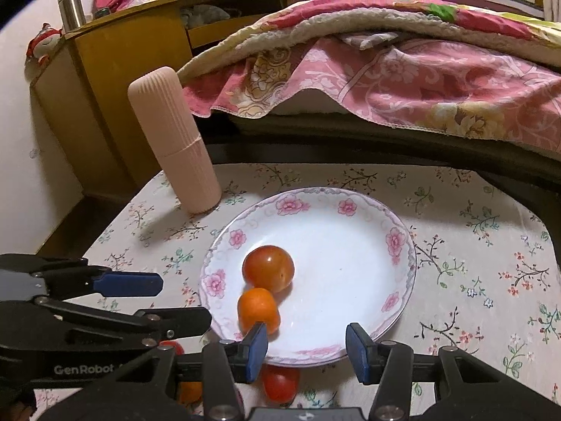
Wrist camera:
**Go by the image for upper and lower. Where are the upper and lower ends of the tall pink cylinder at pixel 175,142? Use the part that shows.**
145,75 and 209,209

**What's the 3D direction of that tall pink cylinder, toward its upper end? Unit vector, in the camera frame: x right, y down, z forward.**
(-0.24, -0.74, -0.63)

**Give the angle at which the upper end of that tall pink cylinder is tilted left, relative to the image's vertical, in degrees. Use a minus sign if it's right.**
26

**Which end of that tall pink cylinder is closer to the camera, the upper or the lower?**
the upper end

